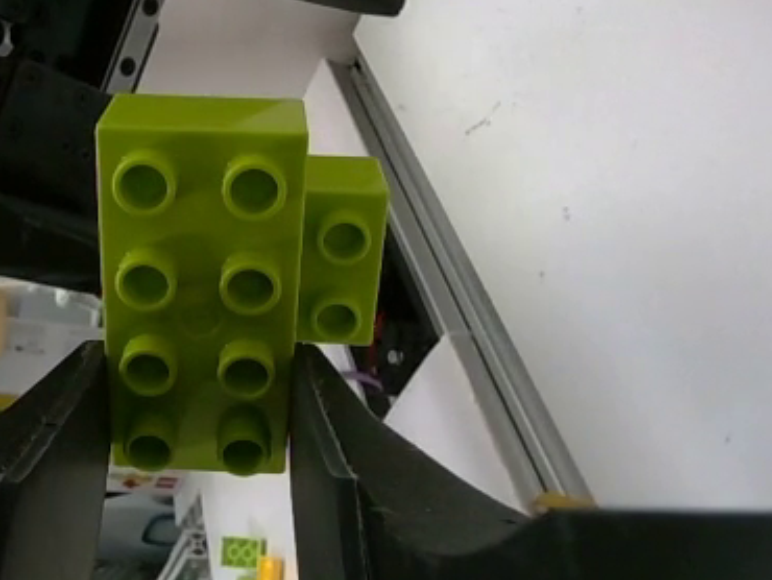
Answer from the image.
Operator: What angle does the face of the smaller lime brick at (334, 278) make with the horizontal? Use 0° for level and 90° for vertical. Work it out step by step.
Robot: Normal (right, down, forward): (0.19, 0.44, -0.88)
Up: (-0.85, -0.15, -0.50)
Result: 78°
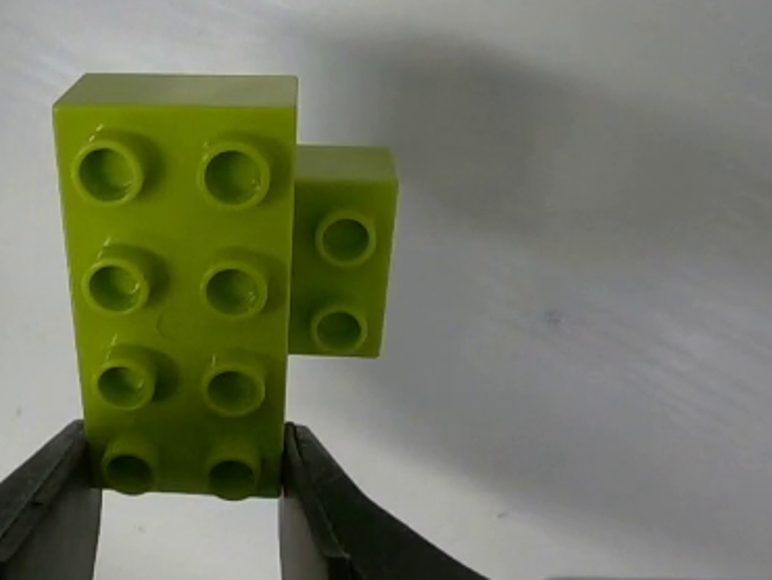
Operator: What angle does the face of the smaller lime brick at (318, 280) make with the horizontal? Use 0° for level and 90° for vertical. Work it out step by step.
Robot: Normal (right, down, forward): (0.12, 0.43, -0.90)
Up: (-0.17, 0.48, -0.86)
Result: 17°
